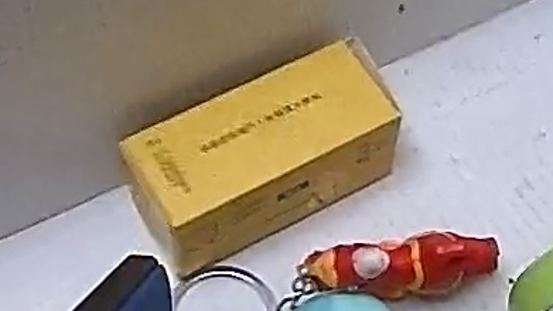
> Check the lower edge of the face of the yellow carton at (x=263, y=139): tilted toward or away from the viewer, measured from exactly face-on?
Toward.
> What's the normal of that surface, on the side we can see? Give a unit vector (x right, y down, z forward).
(0.04, -0.50, -0.86)
